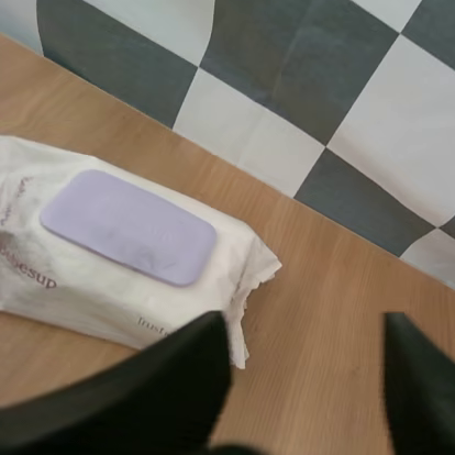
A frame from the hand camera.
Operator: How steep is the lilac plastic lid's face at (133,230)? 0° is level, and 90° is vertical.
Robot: 4 deg
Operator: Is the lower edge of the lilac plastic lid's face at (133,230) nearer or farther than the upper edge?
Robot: Nearer
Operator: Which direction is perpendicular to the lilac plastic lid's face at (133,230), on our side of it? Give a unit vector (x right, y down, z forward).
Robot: x=0.33, y=-0.58, z=-0.75
